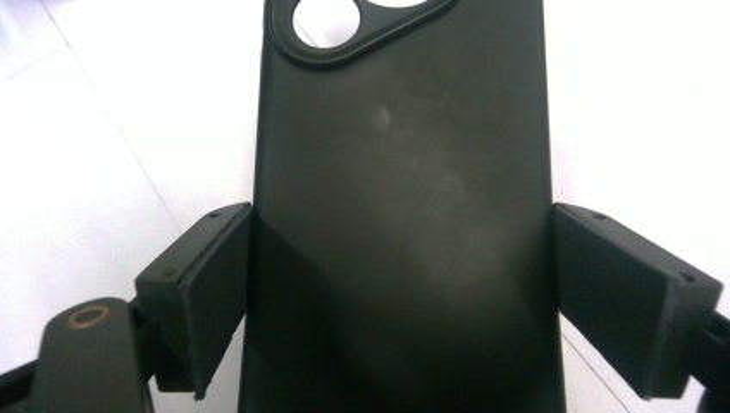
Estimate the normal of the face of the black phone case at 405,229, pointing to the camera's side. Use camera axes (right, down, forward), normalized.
(0.04, -0.10, -0.99)
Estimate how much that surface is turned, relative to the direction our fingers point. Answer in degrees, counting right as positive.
2
